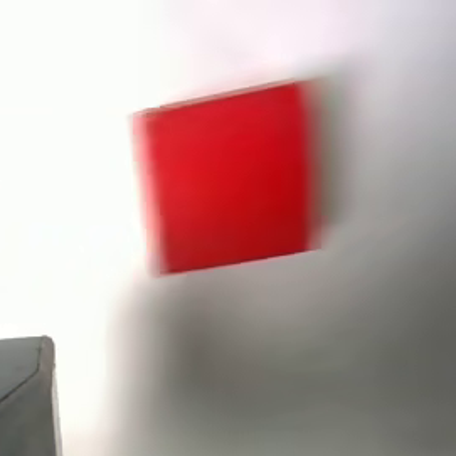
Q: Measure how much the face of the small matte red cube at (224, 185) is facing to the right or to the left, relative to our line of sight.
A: To the right by 8°.
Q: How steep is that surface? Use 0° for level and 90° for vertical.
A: 2°.
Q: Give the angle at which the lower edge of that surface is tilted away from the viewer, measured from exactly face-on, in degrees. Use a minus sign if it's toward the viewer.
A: 6
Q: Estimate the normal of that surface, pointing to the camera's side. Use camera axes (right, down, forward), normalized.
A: [0.15, 0.17, -0.97]
